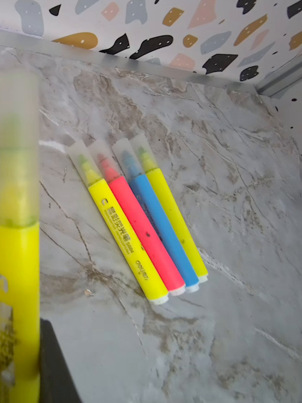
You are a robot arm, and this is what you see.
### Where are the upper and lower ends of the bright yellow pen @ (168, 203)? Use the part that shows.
(135, 135) and (206, 281)

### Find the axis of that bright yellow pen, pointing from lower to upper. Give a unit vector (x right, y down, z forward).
[-0.40, -0.91, 0.09]

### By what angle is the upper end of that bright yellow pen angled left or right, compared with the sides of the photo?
Left by 26°

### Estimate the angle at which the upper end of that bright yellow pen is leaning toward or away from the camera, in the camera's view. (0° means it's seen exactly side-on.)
Away from the camera by 4°

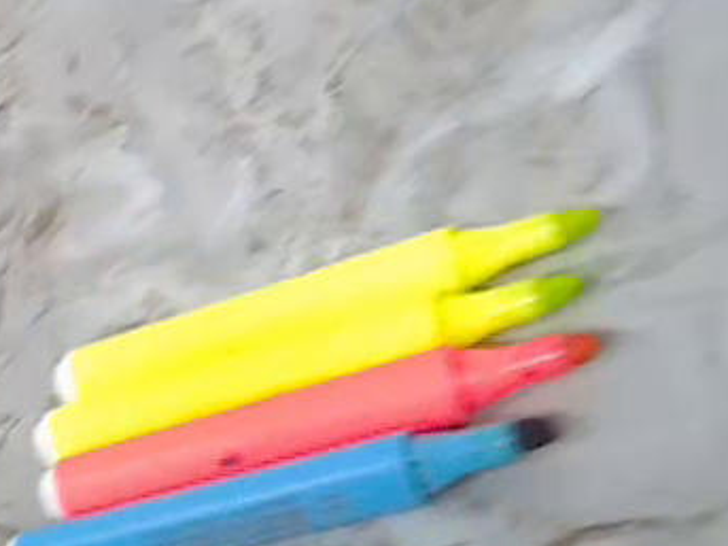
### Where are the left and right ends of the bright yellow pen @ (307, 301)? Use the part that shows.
(52, 378) and (598, 213)

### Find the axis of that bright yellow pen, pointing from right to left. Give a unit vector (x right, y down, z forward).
[-0.93, 0.25, 0.27]

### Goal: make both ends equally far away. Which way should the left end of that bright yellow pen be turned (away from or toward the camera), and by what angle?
Turn it toward the camera by 18°

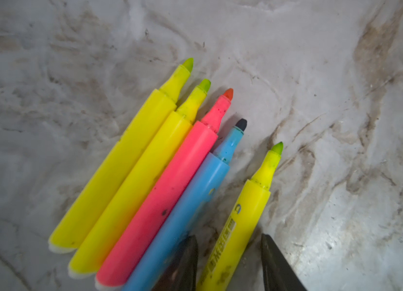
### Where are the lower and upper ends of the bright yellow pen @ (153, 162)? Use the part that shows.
(75, 278) and (208, 80)

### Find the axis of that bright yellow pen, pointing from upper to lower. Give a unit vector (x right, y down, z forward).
[-0.57, 0.82, -0.01]

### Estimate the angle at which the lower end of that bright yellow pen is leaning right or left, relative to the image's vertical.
Left by 34°

